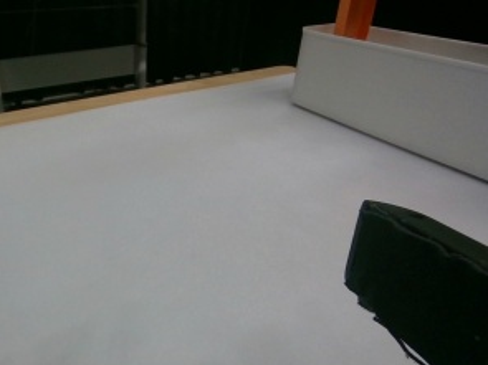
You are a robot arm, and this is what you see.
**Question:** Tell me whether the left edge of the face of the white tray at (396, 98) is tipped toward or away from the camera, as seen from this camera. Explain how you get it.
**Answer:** Normal (right, down, forward): [-0.73, 0.30, -0.61]
Result: Away

